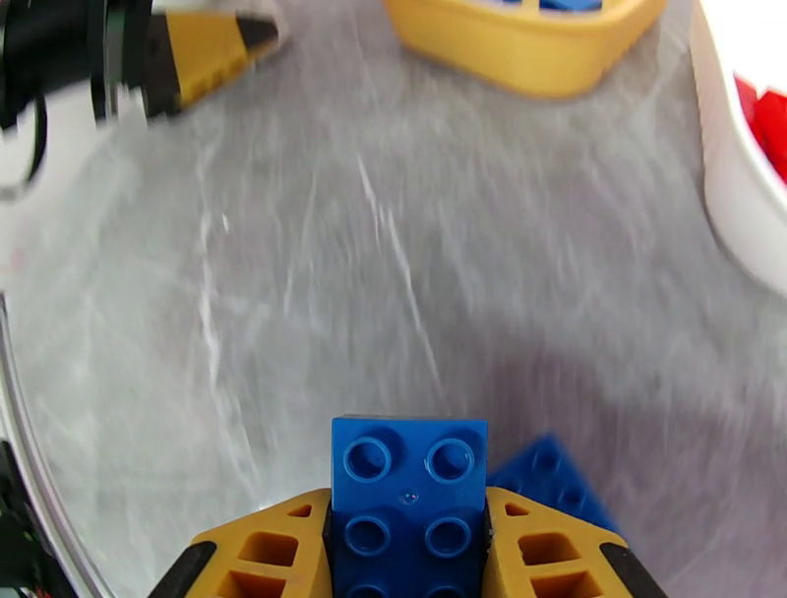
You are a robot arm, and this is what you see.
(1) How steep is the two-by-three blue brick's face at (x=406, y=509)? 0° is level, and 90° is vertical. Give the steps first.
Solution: Normal (right, down, forward): x=-0.04, y=-0.28, z=-0.96
Up: x=-0.21, y=-0.34, z=-0.92
Result: 10°.
